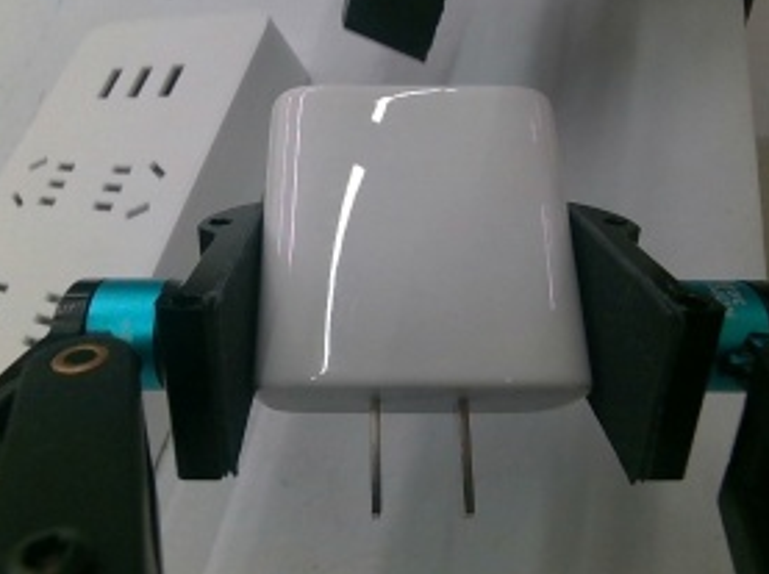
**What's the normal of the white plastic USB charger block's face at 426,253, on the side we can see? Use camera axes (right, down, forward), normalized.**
[0.01, -0.31, -0.95]

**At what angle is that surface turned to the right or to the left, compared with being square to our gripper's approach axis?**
2 deg to the left

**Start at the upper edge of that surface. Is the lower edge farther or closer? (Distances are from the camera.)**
closer

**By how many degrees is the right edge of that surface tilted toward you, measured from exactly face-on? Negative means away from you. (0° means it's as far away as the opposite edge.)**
-5

